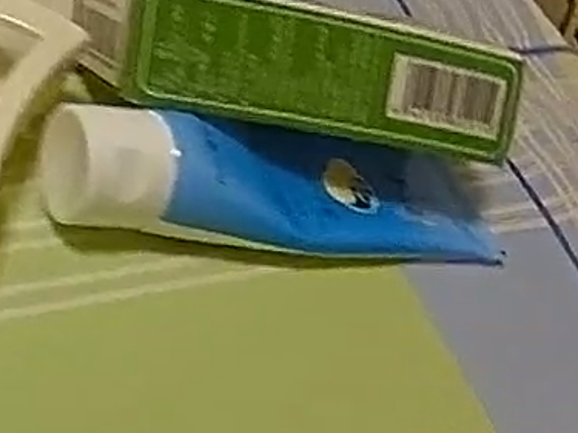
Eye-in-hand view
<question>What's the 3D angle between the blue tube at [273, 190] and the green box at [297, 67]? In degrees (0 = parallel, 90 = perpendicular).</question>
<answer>16 deg.</answer>
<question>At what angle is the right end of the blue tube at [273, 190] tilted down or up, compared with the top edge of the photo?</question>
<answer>Down by 8 deg.</answer>
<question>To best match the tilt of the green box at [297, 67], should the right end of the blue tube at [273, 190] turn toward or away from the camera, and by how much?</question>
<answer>Turn it toward the camera by 16 deg.</answer>
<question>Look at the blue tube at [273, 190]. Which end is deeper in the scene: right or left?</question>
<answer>The right end.</answer>
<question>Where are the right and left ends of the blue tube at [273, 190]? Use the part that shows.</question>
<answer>[505, 226] and [36, 161]</answer>
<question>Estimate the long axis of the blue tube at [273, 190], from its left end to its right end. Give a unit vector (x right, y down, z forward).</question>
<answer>(0.71, 0.07, 0.70)</answer>
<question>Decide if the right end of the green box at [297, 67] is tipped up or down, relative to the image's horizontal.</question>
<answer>Down.</answer>
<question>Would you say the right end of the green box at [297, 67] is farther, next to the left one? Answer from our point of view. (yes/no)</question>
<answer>Yes.</answer>
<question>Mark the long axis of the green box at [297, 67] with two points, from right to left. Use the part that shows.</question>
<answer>[520, 117] and [69, 28]</answer>
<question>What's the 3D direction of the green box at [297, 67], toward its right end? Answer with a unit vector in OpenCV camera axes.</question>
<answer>(0.88, 0.11, 0.47)</answer>
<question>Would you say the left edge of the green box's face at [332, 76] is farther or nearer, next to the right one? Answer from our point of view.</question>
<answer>Nearer.</answer>
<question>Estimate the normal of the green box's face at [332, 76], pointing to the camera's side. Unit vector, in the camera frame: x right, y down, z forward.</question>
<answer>(0.43, 0.26, -0.86)</answer>
